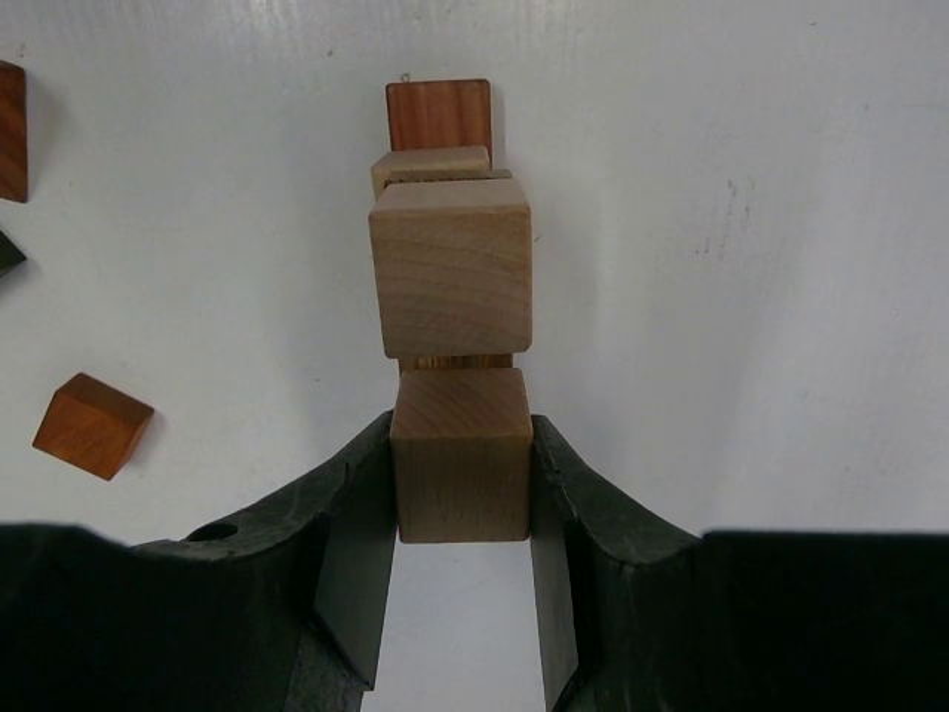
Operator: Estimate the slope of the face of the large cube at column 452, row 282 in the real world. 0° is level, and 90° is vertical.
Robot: 1 deg
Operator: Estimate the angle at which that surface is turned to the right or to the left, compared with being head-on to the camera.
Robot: 2 deg to the left
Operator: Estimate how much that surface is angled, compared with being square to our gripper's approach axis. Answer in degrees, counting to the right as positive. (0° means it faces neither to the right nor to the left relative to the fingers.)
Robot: 2
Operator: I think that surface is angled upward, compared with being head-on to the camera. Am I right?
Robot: No
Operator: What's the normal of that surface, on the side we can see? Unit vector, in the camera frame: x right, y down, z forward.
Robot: [0.00, 0.43, -0.90]
